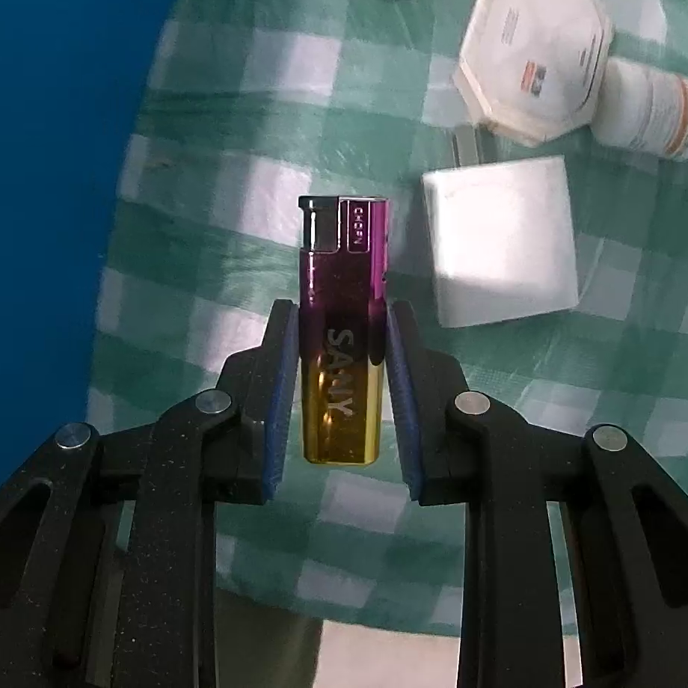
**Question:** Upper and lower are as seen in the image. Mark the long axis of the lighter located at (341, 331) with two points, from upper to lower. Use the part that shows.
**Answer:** (347, 195) and (335, 466)

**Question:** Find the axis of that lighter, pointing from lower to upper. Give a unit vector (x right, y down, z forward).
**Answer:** (0.04, -0.96, -0.29)

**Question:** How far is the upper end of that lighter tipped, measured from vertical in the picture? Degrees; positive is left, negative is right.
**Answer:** -2

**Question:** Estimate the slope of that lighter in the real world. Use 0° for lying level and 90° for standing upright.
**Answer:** 1 degree

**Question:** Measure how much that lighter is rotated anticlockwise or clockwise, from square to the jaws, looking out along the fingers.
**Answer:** 2 degrees clockwise

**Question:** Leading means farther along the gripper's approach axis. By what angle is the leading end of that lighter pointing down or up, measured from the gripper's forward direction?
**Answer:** 74 degrees up

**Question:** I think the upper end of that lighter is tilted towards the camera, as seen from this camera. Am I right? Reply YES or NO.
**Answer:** YES

